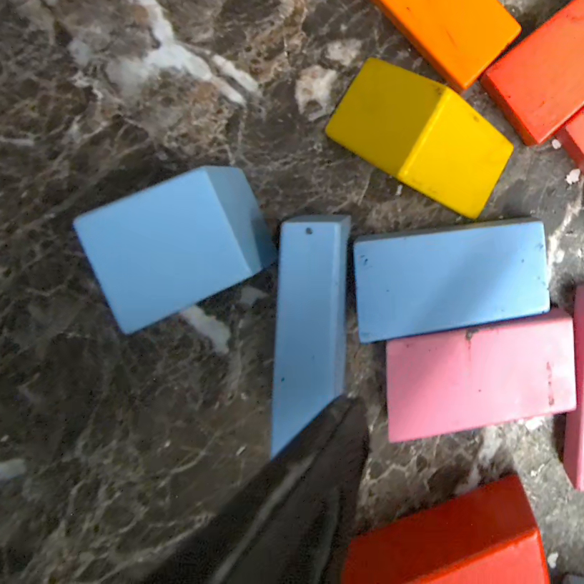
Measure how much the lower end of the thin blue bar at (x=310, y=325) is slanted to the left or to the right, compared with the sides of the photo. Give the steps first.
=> Ends: lower (x=303, y=450); upper (x=316, y=215)
Result: 3 degrees to the left.
